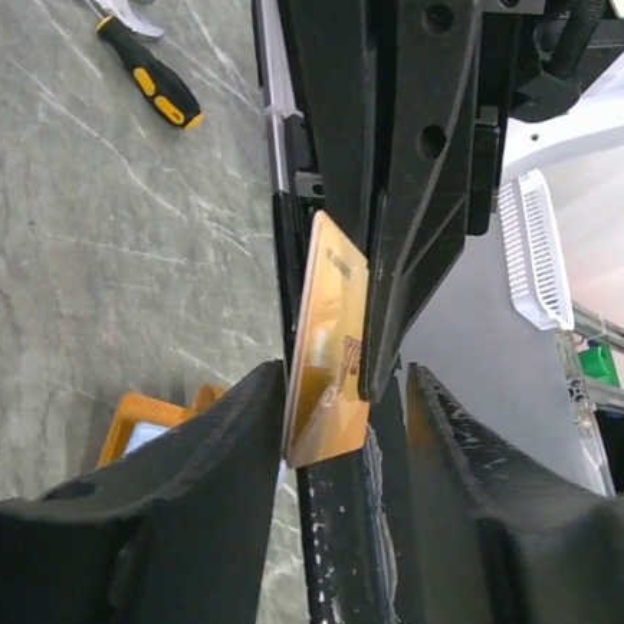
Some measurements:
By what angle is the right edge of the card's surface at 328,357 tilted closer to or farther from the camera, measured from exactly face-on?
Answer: 74 deg farther.
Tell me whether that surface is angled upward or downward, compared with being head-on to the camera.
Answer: Down.
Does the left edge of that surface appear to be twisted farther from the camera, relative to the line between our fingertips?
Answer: No.
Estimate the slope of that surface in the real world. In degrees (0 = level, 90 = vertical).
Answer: 35 deg.
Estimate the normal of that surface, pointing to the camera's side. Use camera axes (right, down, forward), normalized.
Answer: (0.95, 0.10, -0.31)
